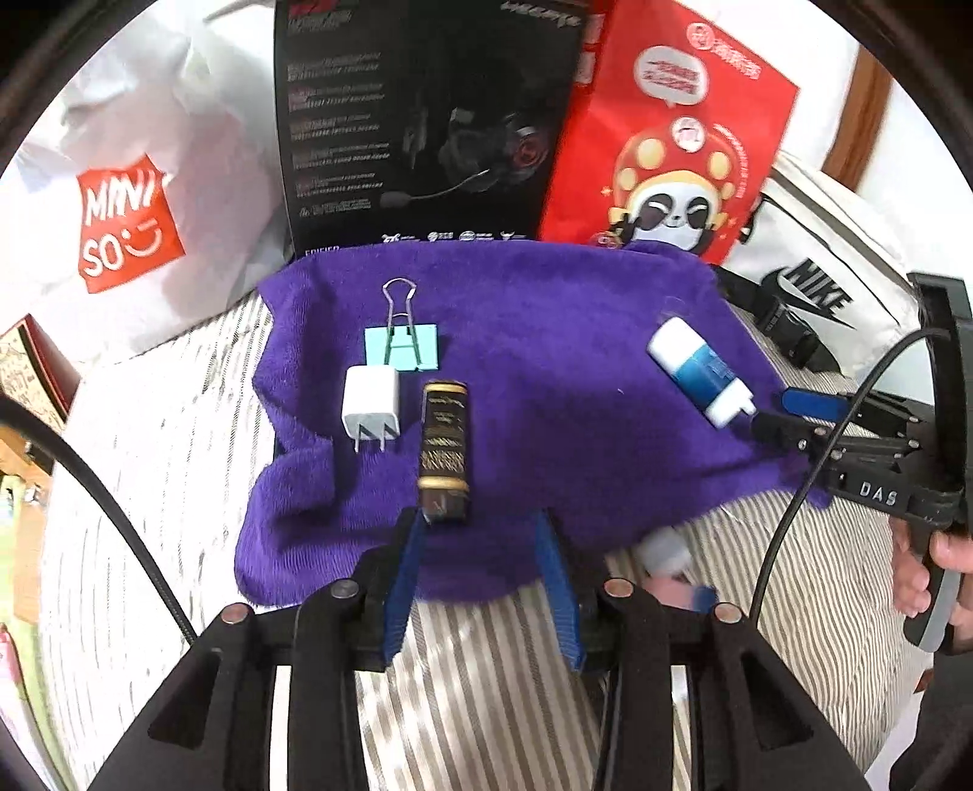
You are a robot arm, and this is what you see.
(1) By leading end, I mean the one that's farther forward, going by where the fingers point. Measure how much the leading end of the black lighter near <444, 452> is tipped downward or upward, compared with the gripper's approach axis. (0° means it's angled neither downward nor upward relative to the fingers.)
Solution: 42° up
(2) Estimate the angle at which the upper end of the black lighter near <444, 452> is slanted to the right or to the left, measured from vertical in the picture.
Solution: 1° left
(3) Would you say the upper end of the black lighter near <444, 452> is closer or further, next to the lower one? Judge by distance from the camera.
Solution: Further
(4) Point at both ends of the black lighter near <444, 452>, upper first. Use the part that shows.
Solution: <444, 381> and <445, 522>
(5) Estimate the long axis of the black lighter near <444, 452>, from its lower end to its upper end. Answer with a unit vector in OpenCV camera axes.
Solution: [-0.07, -0.80, 0.59]
